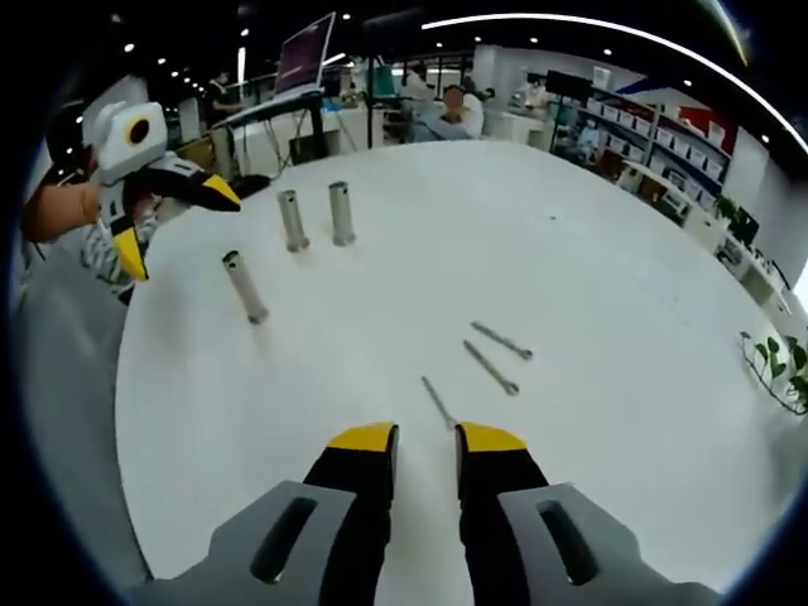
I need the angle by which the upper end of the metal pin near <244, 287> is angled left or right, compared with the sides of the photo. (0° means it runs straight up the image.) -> 25° left
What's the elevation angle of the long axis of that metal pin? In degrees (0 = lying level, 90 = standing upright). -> 89°
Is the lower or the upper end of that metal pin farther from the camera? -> lower
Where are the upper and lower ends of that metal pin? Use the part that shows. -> <229, 252> and <262, 322>
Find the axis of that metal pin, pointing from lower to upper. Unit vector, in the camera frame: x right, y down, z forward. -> [-0.01, -0.71, -0.70]
